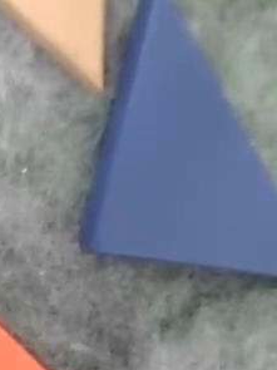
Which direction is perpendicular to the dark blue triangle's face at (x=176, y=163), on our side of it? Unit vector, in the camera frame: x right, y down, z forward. [0.40, 0.09, -0.91]
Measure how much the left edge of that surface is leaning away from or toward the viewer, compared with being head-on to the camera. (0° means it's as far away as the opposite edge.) toward by 26 deg
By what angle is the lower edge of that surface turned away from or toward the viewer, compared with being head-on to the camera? away by 4 deg
